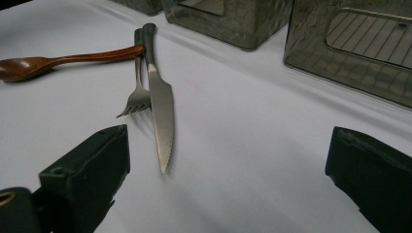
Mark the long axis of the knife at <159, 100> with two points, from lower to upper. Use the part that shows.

<172, 171> and <145, 23>

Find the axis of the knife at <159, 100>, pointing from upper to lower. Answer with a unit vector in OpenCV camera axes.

[0.27, 0.72, -0.64]

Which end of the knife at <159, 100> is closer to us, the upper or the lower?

The lower end.

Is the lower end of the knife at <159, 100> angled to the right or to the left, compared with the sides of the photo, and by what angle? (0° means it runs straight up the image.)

11° to the right.

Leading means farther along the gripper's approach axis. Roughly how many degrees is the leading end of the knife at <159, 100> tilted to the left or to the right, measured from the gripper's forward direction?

18° to the left.

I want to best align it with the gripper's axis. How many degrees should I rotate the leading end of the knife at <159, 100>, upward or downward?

Turn it 30° downward.

